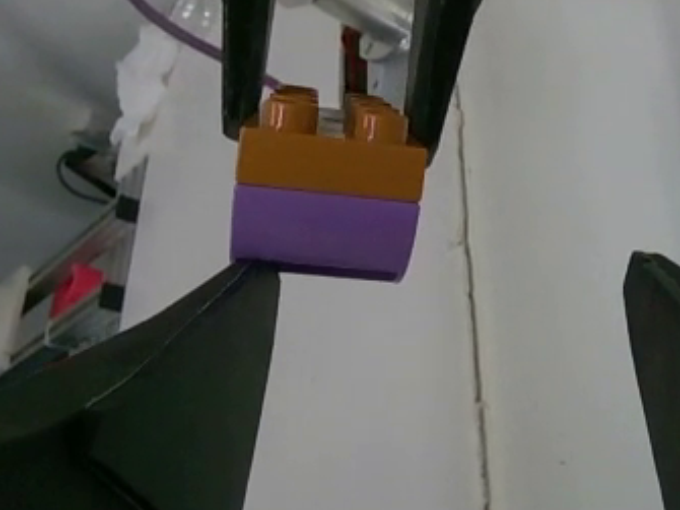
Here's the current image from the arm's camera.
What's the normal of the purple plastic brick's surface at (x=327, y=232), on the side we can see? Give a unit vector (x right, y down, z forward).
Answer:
[-0.03, 0.46, -0.89]
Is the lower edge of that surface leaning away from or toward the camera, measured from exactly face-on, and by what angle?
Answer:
Away from the camera by 26 degrees.
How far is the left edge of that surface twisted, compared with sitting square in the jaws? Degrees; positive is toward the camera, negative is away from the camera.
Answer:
6
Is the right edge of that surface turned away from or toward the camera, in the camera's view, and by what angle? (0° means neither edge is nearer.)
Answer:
Toward the camera by 3 degrees.
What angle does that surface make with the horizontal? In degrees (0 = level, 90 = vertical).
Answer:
67 degrees.
